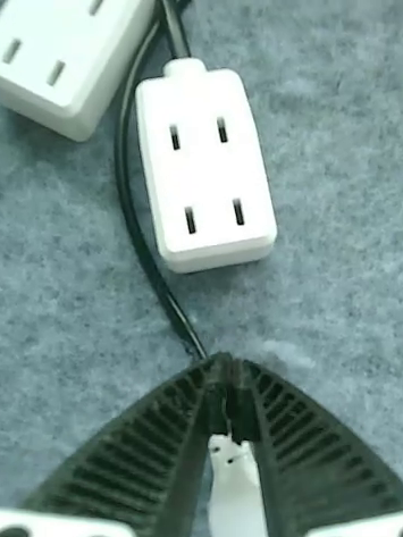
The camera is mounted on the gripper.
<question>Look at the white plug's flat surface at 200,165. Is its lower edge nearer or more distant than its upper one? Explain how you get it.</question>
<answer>Normal (right, down, forward): (-0.06, -0.20, -0.98)
Result: Nearer</answer>
